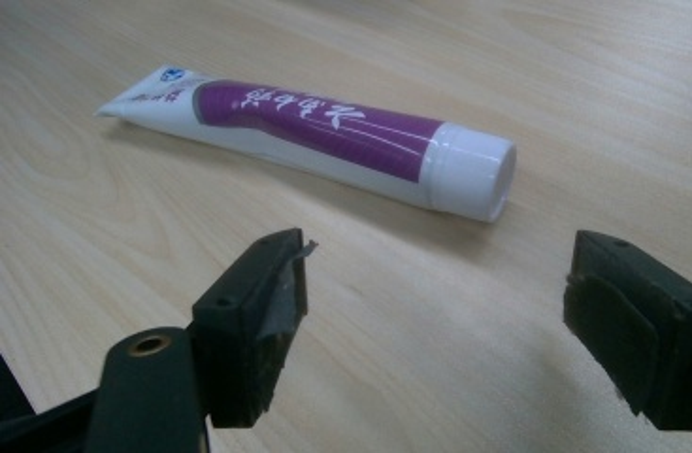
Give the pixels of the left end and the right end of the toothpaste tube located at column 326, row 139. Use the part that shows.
column 102, row 80 and column 509, row 187
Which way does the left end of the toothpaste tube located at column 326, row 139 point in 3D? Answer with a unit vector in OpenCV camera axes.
x=-0.82, y=-0.29, z=0.50
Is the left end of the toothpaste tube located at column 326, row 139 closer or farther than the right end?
farther
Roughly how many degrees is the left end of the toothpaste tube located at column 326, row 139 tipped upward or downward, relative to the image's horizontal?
up by 15°
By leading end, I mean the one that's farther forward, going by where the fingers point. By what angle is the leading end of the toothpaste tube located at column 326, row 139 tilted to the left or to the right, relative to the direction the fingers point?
left by 62°
